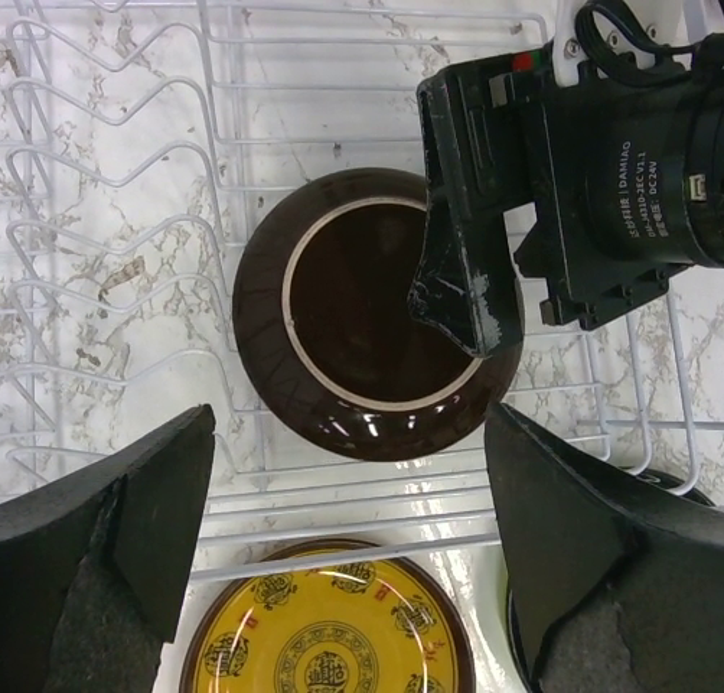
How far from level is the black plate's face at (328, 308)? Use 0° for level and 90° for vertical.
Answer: 1°
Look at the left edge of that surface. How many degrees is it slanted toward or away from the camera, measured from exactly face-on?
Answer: 6° toward
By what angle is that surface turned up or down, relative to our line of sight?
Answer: 11° up
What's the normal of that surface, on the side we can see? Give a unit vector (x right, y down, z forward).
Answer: x=0.15, y=-0.12, z=-0.98
